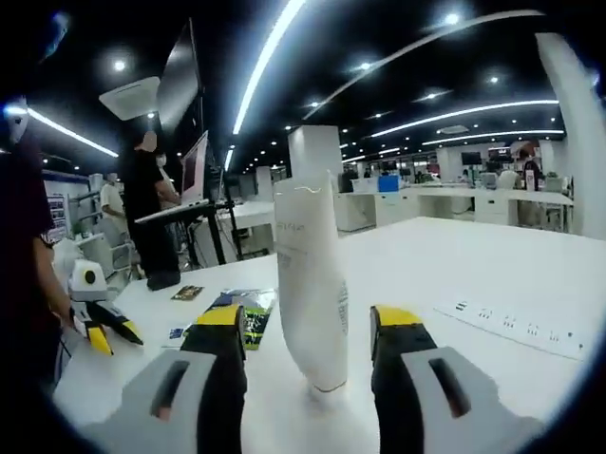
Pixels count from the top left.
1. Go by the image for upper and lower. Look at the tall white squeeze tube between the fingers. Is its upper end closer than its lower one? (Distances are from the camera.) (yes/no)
yes
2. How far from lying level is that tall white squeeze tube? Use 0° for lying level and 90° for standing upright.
86°
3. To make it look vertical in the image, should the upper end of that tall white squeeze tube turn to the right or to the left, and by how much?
turn it 6° to the right
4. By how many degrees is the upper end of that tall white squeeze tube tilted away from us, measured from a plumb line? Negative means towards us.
4
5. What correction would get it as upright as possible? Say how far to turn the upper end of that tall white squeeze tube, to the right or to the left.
turn it 1° to the left
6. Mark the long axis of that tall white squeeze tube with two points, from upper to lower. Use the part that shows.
(300, 174) and (322, 395)
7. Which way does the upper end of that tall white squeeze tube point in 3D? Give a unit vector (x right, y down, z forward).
x=-0.10, y=-0.99, z=-0.11
